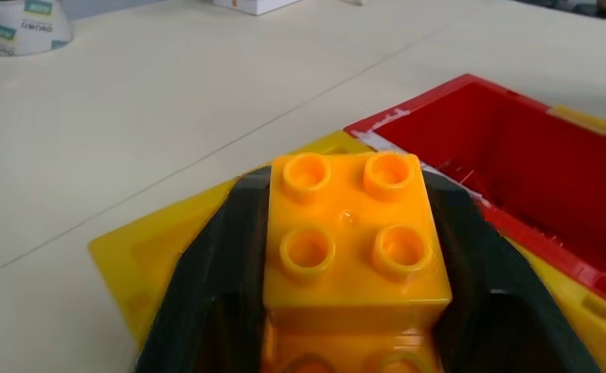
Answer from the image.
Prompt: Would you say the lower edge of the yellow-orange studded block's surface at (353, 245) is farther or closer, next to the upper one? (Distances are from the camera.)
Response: closer

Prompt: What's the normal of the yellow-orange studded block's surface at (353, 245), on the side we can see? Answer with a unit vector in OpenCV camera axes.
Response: [-0.07, -0.61, -0.79]

